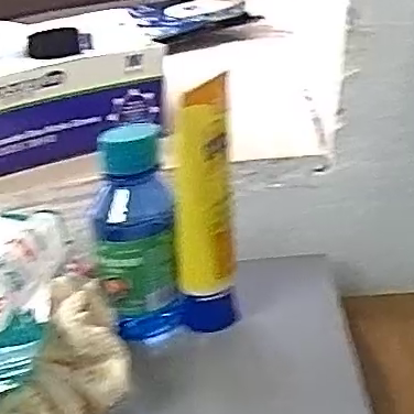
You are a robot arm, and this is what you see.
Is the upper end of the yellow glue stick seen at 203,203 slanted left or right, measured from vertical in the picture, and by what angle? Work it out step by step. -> Ends: upper 203,76; lower 210,331
Result: 2 degrees left
